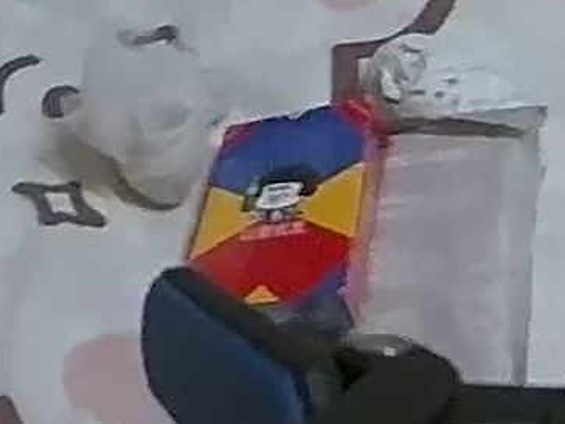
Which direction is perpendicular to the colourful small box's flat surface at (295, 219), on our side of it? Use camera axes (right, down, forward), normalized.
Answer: x=-0.31, y=-0.66, z=-0.68
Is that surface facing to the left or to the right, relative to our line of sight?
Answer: Left.
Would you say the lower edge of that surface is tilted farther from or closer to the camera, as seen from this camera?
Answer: Closer.
